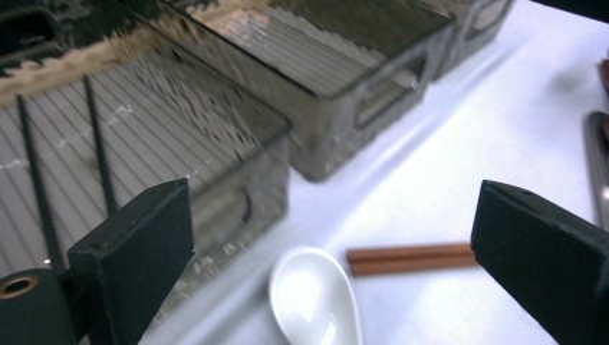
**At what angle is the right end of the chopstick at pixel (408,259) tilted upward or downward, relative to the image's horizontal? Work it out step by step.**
Ends: right (474,254); left (348,263)
Result: 4 degrees upward

